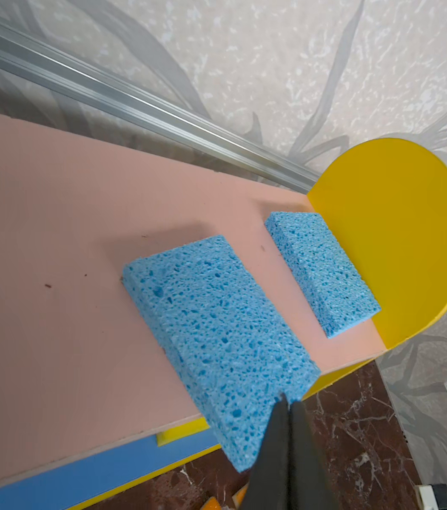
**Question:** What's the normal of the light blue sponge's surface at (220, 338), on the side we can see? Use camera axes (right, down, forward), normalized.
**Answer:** (0.40, -0.59, -0.71)

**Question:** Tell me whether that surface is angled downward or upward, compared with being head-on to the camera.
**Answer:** up

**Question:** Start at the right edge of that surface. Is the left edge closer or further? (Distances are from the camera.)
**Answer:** closer

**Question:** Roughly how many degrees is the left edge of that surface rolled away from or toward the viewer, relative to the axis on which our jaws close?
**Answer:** toward by 33°

